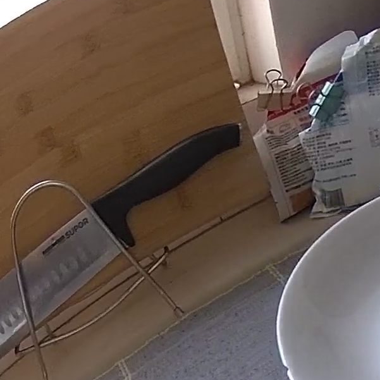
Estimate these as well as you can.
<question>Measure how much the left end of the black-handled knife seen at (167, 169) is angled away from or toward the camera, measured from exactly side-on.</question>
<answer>0 degrees.</answer>
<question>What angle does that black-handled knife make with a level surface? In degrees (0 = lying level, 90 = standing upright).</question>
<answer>6 degrees.</answer>
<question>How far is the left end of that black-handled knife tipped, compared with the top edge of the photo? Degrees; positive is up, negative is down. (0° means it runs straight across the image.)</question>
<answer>-34</answer>
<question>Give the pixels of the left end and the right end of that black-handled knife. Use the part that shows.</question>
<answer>(99, 218) and (240, 125)</answer>
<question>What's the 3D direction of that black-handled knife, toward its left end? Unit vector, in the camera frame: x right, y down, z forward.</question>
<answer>(-0.86, 0.51, -0.02)</answer>
